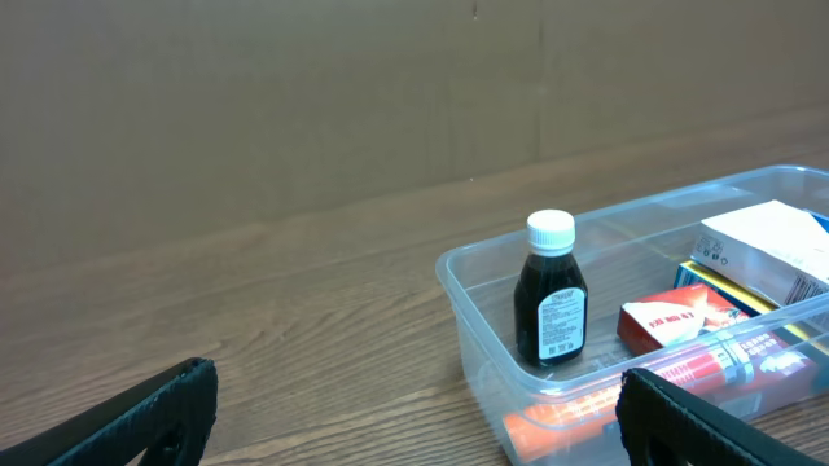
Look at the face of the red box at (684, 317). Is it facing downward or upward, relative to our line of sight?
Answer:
Up.
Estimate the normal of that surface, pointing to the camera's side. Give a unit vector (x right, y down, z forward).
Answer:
(-0.16, -0.87, -0.46)
